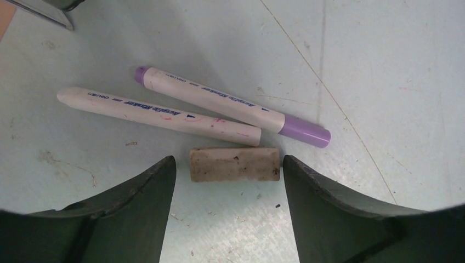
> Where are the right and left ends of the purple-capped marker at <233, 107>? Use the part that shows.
<329, 141> and <135, 72>
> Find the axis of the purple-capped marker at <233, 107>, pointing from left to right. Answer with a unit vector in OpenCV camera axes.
[0.94, 0.33, 0.05]
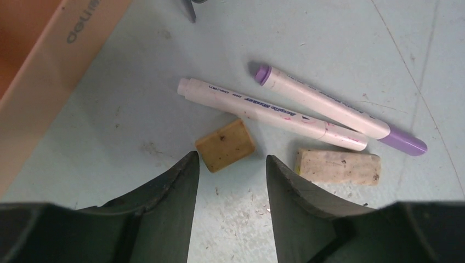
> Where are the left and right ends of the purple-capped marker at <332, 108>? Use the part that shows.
<257, 71> and <424, 153>
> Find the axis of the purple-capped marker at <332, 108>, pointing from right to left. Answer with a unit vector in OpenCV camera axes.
[-0.91, -0.40, -0.13]
